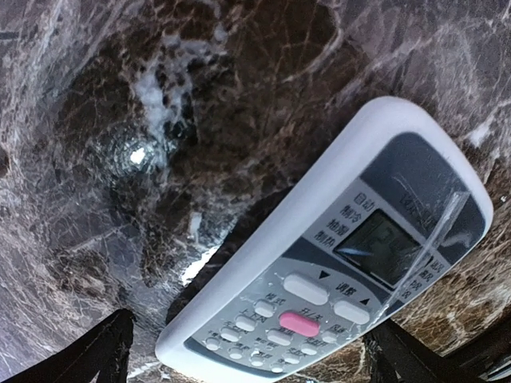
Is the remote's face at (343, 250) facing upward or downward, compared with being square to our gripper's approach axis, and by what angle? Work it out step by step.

Normal (right, down, forward): x=-0.07, y=0.44, z=-0.89
Fingers: x=-0.02, y=-0.43, z=0.90
Result: 1° down.

